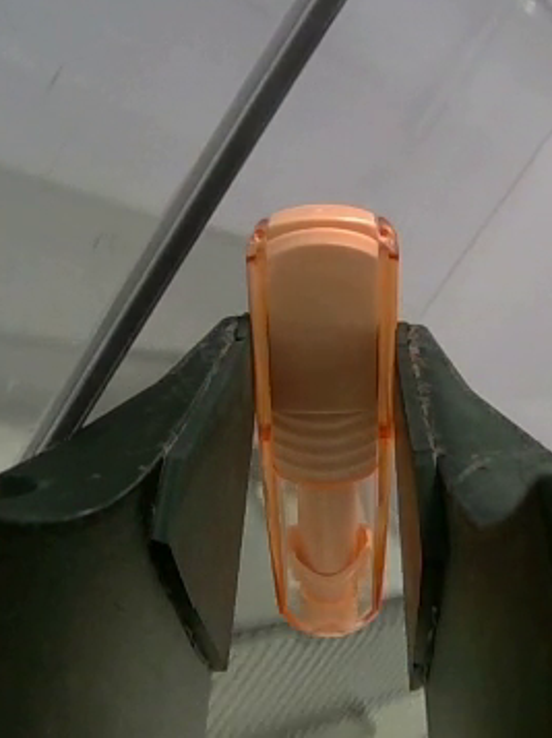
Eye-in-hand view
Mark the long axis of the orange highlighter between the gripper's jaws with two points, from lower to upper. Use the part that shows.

(x=328, y=635) and (x=324, y=205)

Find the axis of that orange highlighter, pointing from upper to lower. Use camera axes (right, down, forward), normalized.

[0.03, 0.90, 0.44]

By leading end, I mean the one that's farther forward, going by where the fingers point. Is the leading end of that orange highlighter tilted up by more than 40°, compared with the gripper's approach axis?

yes

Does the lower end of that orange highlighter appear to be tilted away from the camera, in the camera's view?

yes

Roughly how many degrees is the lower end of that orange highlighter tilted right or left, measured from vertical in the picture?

right by 1°

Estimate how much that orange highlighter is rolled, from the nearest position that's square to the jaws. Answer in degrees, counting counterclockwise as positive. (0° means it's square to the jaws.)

0

